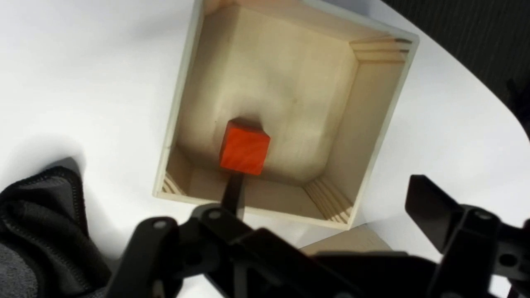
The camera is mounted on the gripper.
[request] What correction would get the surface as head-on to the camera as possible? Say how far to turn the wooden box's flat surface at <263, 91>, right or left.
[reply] Turn it 10° left
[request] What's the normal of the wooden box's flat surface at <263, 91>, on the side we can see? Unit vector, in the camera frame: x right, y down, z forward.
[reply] [0.17, 0.27, -0.95]
